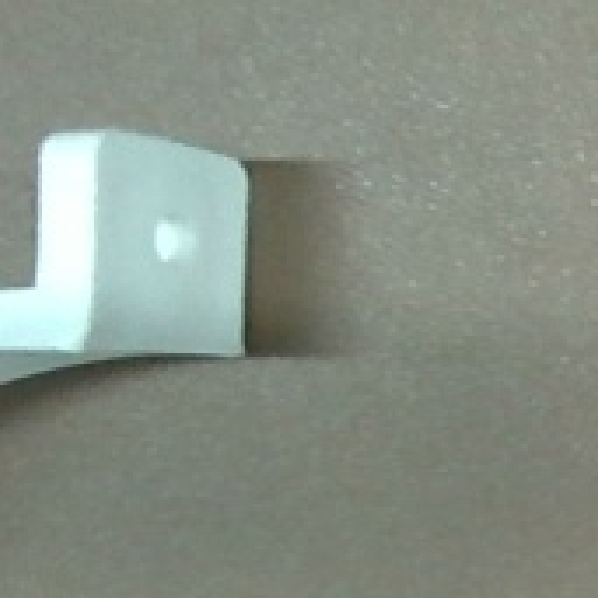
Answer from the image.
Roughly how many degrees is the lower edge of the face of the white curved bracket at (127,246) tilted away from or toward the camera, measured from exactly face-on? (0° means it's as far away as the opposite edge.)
away by 2 degrees
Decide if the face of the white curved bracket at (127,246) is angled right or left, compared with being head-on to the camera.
right
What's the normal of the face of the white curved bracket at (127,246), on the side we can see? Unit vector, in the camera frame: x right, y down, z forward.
[0.81, 0.03, -0.58]
